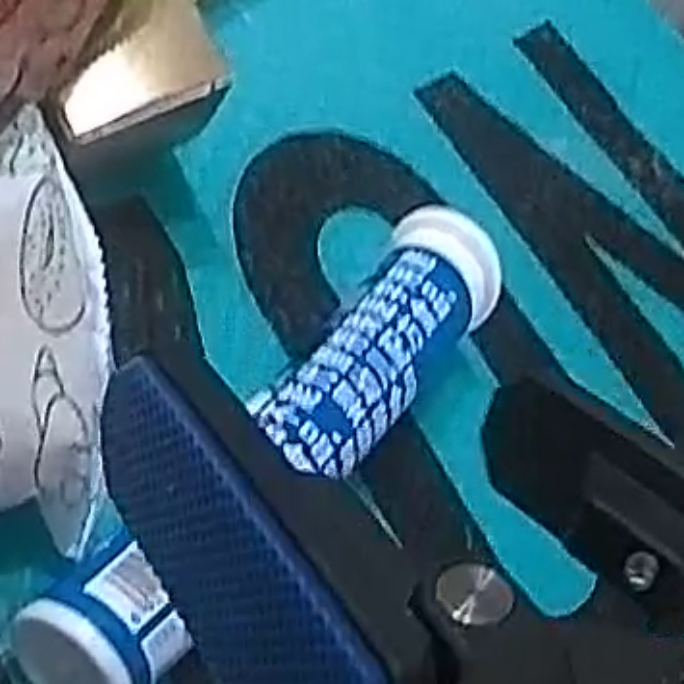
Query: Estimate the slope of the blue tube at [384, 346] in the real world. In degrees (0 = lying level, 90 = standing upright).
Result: 6°.
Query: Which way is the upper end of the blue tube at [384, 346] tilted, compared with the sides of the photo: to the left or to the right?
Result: Right.
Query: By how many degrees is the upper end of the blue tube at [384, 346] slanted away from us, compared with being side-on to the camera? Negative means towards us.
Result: 40
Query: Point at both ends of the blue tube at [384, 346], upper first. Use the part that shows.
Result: [475, 224] and [287, 463]
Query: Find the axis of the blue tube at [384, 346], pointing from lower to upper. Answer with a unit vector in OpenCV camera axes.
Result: (0.52, -0.59, 0.61)
